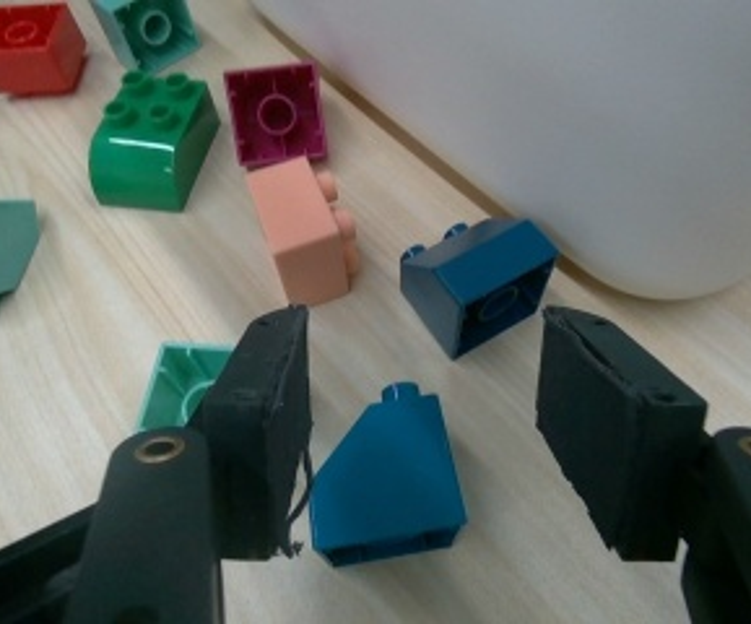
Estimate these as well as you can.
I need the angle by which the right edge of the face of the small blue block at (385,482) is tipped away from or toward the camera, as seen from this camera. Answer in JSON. {"direction": "toward", "degrees": 2}
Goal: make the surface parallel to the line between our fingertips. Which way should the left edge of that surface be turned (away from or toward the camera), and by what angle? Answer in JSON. {"turn": "toward", "degrees": 3}
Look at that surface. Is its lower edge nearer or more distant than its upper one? nearer
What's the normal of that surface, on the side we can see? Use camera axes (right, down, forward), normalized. x=-0.05, y=-0.52, z=-0.85
